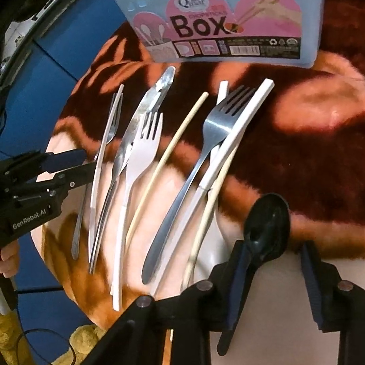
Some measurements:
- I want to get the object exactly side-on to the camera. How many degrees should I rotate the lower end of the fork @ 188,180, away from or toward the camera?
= turn it toward the camera by 6 degrees
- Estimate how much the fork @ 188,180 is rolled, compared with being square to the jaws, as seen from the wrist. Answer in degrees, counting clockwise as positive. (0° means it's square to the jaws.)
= 29
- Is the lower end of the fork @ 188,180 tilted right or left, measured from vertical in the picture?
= left
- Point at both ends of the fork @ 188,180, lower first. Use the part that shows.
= 144,283 and 248,84
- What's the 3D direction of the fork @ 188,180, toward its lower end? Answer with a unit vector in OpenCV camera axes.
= (-0.46, 0.88, 0.10)
